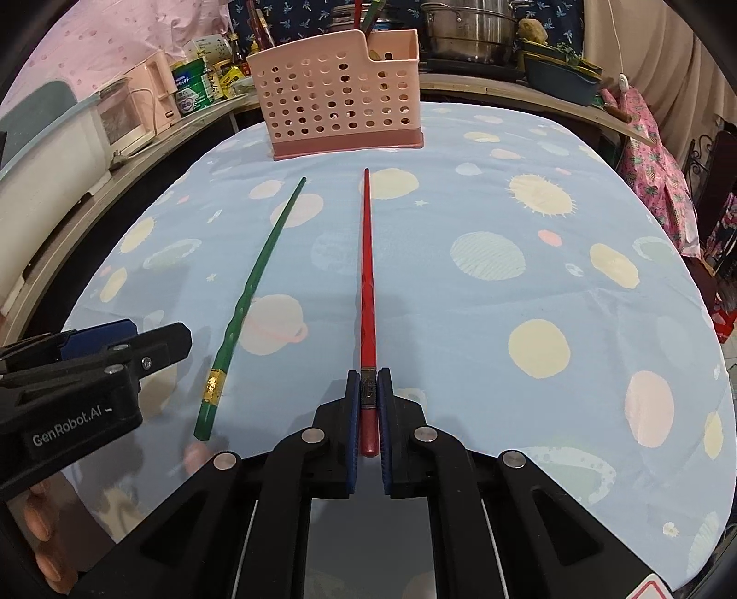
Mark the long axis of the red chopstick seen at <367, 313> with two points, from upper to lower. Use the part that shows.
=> <366, 168> and <369, 458>
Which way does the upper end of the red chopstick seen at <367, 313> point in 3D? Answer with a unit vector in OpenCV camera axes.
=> (-0.01, -0.75, 0.66)
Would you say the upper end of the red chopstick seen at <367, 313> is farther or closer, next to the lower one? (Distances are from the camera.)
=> Farther.
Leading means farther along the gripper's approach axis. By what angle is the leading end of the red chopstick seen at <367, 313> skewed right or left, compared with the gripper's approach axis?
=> 1 deg left.
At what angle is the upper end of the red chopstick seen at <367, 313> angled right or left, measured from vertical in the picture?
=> 1 deg left.
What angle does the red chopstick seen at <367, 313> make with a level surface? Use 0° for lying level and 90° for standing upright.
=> 3 deg.
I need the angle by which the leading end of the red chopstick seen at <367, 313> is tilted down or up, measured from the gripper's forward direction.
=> 36 deg up.
